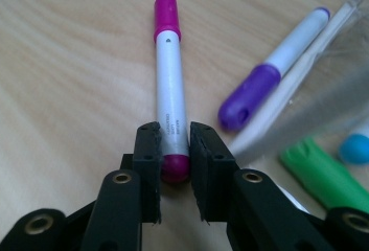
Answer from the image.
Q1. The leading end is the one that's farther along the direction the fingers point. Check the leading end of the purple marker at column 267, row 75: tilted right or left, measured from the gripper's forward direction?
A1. right

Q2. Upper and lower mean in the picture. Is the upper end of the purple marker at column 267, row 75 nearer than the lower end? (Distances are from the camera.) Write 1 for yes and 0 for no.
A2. 0

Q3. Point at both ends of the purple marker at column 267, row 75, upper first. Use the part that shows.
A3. column 327, row 9 and column 221, row 126

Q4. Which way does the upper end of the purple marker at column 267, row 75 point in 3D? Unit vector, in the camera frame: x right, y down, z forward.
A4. x=0.62, y=-0.61, z=0.49

